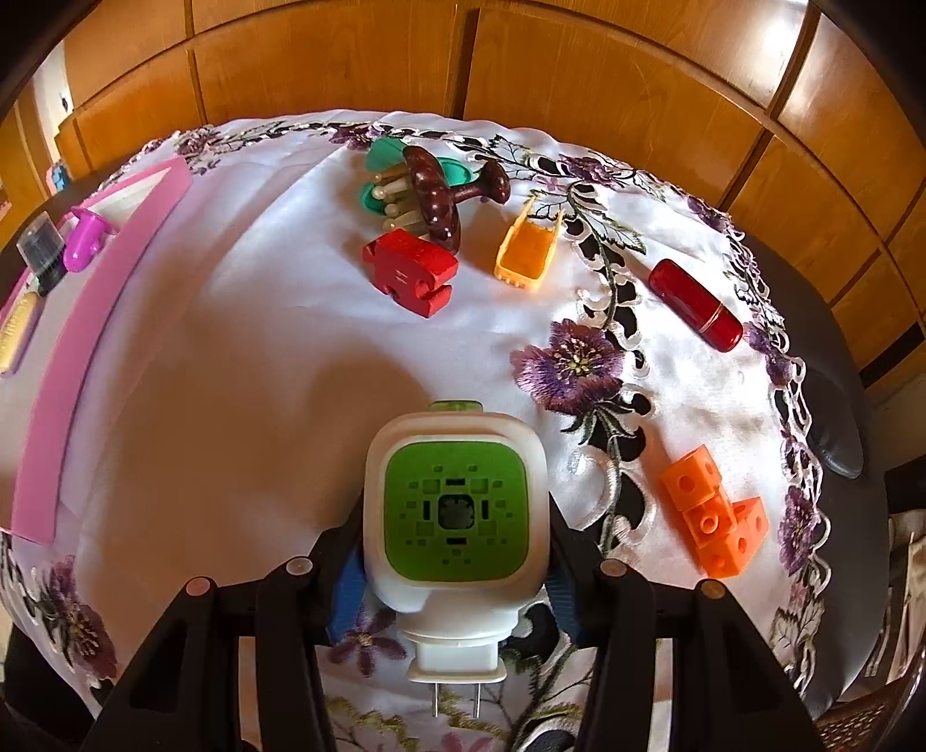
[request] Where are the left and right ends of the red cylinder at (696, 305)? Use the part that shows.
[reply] (654, 267) and (734, 346)
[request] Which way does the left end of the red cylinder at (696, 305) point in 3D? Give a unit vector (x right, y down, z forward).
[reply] (-0.65, -0.69, 0.33)
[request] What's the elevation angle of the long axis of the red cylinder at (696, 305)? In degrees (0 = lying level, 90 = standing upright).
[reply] 2°
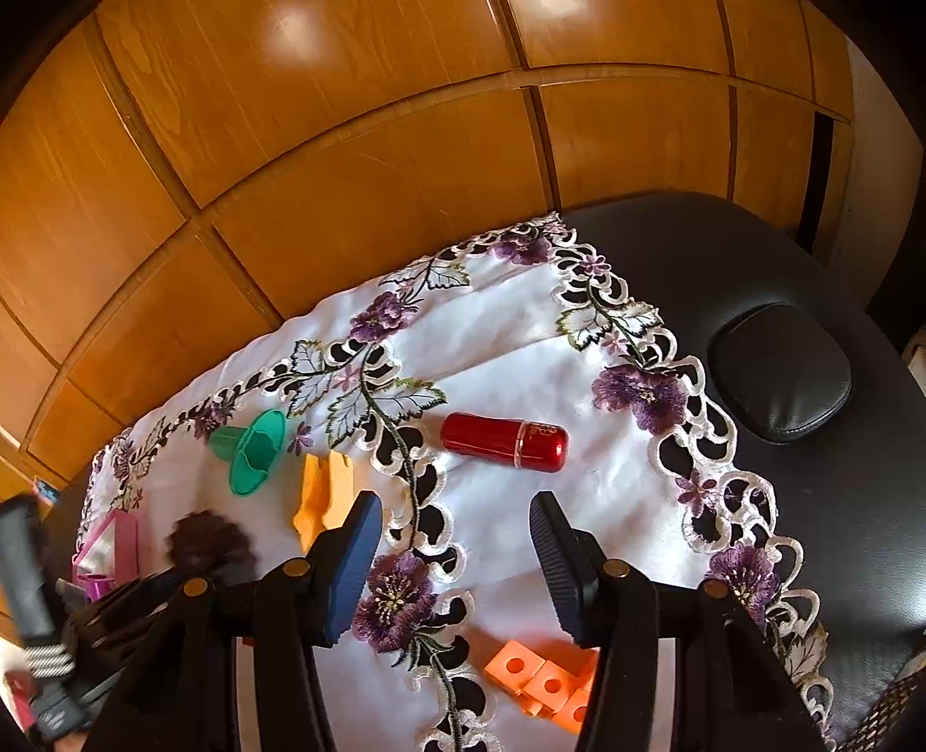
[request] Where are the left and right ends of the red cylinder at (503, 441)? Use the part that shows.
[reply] (440, 430) and (566, 452)
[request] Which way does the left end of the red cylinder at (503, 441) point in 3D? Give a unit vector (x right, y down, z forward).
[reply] (-0.88, -0.08, 0.46)
